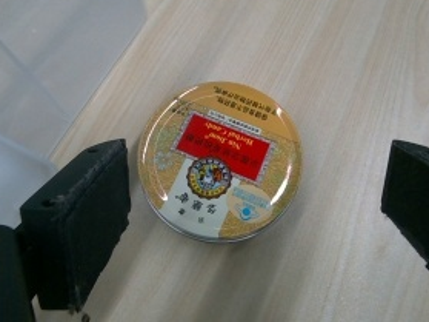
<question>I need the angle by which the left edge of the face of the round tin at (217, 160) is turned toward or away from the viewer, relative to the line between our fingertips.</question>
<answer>2° toward the viewer</answer>
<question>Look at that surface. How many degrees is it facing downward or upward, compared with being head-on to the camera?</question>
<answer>19° upward</answer>
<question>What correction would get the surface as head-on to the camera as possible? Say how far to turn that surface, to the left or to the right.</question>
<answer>0°</answer>
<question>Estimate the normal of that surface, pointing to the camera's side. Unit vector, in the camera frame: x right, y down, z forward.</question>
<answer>(0.00, -0.32, -0.95)</answer>
